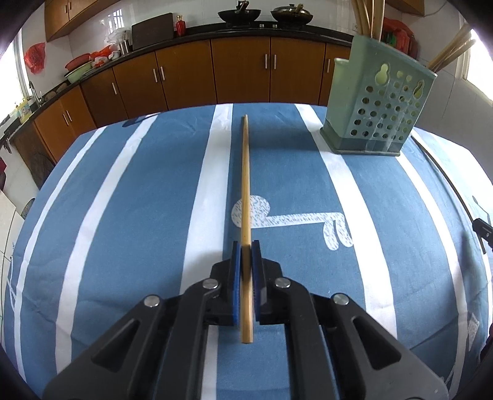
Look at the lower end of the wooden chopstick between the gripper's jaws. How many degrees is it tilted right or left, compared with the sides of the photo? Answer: 0 degrees
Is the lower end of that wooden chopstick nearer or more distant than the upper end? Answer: Nearer
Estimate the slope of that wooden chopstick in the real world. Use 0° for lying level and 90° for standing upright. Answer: 5 degrees
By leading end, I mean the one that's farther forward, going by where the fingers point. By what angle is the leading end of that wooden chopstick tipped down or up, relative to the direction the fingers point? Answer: 32 degrees up
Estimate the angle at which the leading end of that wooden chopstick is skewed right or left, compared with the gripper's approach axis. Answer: 0 degrees
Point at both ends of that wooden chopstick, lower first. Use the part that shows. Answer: x=246, y=343 and x=245, y=114
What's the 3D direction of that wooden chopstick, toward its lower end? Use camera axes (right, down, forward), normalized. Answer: x=0.01, y=0.73, z=-0.68
